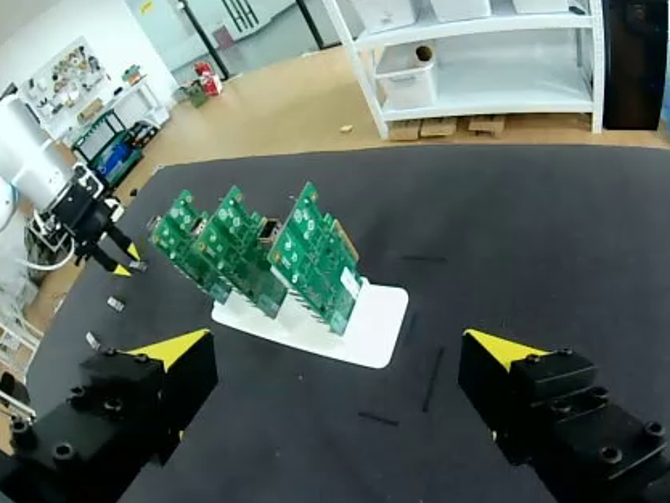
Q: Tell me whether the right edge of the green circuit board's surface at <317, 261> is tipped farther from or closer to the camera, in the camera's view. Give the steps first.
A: Normal (right, down, forward): x=0.84, y=0.12, z=-0.53
Result: farther from the camera
